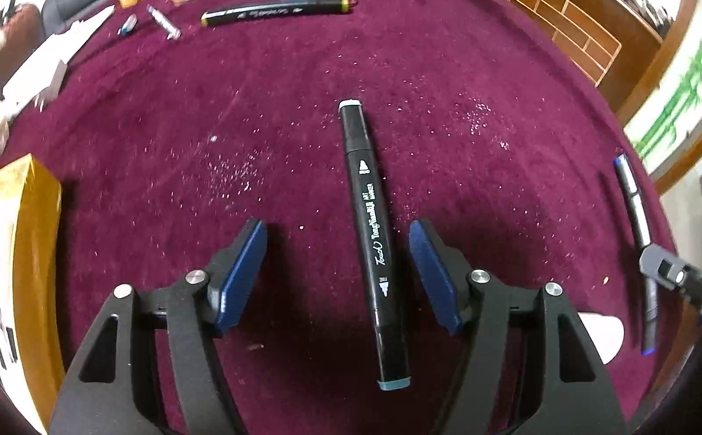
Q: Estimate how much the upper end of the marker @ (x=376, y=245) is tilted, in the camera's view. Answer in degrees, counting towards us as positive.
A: -16
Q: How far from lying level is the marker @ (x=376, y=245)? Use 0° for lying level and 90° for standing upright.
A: 1 degree
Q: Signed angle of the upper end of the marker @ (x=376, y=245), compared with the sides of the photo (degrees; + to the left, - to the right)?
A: 9
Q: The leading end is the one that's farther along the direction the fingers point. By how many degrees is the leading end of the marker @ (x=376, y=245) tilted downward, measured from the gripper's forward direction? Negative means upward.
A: -42
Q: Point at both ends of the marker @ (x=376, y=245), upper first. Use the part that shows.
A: (x=350, y=99) and (x=396, y=389)
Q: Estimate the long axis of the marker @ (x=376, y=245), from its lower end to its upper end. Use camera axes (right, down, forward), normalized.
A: (-0.13, -0.94, 0.31)
